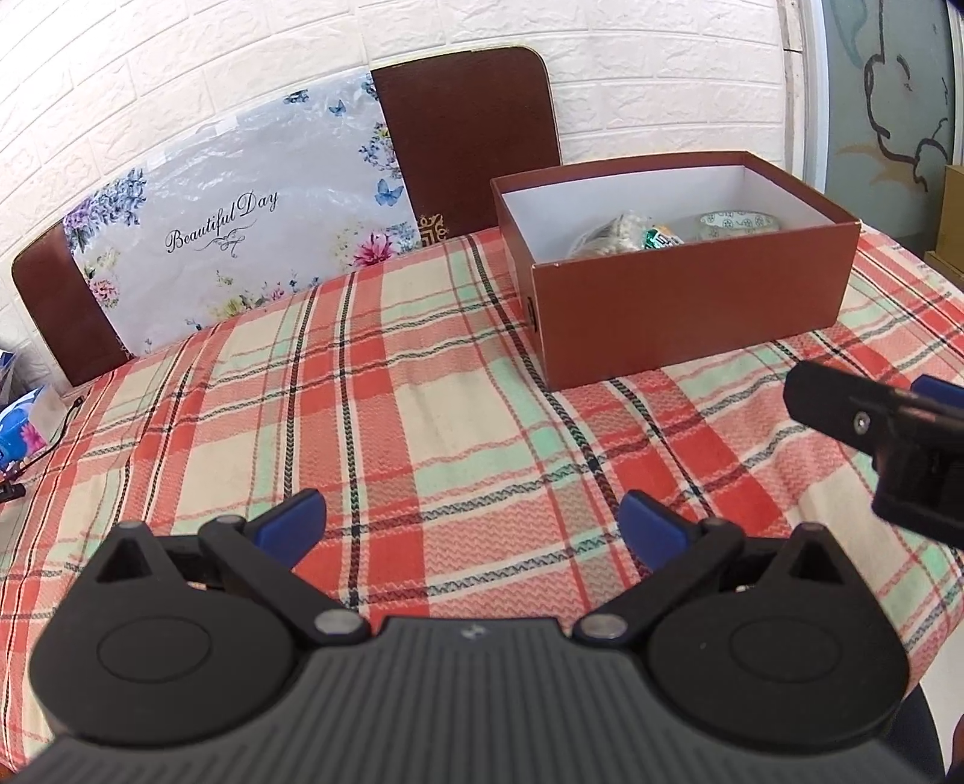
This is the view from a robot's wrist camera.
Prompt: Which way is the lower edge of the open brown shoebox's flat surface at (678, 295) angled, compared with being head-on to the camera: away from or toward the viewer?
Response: Away from the viewer

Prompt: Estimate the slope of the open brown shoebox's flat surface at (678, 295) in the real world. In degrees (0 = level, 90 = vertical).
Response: 86°

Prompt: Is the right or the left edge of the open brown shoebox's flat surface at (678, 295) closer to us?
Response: The left edge

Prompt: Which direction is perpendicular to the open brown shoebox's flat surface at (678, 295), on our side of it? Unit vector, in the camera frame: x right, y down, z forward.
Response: (0.12, 0.71, -0.70)

